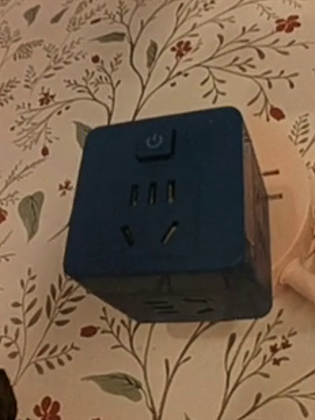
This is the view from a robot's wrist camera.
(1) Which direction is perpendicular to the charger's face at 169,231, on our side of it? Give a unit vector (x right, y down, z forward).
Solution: (-0.33, -0.45, -0.83)
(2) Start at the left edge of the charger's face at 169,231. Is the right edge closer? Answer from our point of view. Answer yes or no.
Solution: Yes
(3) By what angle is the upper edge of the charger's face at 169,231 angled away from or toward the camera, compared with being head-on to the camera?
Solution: 25° away from the camera
